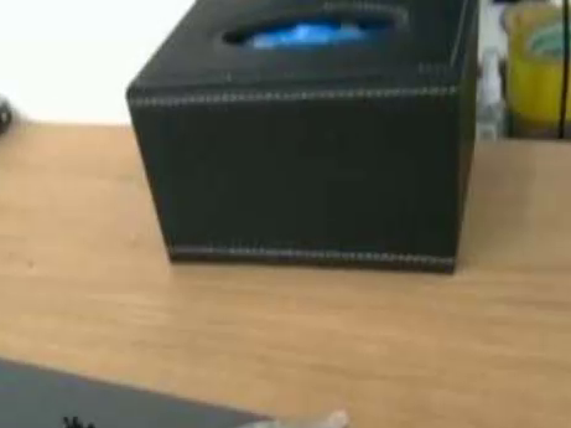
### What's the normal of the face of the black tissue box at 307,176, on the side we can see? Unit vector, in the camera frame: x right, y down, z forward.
[-0.32, 0.51, -0.80]

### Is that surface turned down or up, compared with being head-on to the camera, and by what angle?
Down by 29 deg.

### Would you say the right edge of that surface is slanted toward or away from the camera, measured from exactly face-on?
Toward.

